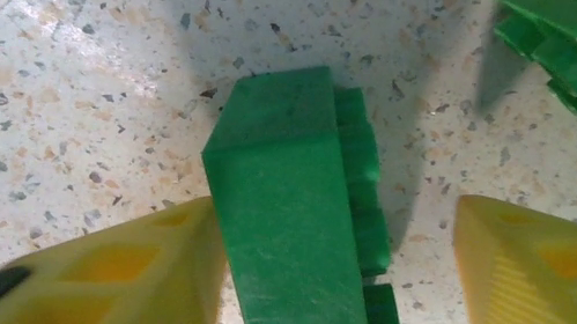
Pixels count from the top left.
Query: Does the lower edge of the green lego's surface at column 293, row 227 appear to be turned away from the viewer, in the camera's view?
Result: yep
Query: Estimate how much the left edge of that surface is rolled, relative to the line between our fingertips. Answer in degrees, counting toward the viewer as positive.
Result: 2
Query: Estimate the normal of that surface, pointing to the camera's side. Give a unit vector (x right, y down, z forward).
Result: (-0.06, 0.49, -0.87)
